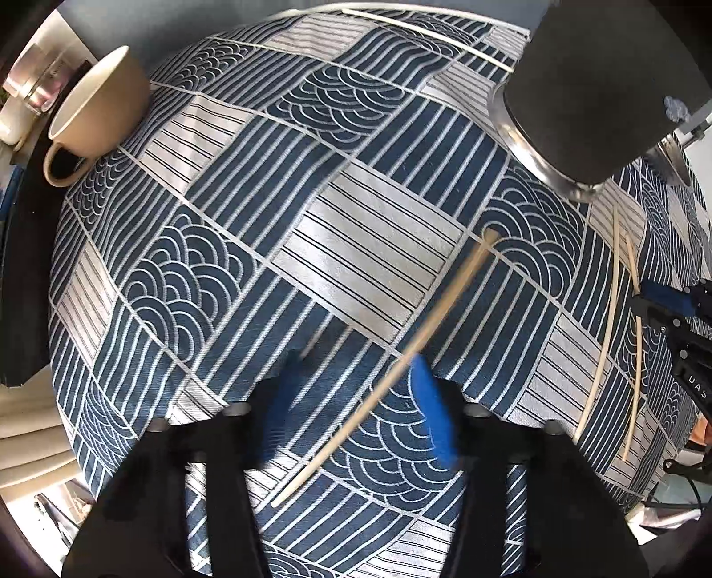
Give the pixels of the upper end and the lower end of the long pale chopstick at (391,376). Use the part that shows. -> (493,230) and (272,506)
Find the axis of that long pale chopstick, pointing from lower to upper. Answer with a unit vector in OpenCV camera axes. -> [0.62, -0.77, 0.13]
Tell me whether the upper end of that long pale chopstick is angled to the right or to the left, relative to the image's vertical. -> to the right
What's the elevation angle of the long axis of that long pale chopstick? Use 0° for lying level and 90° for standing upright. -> 0 degrees
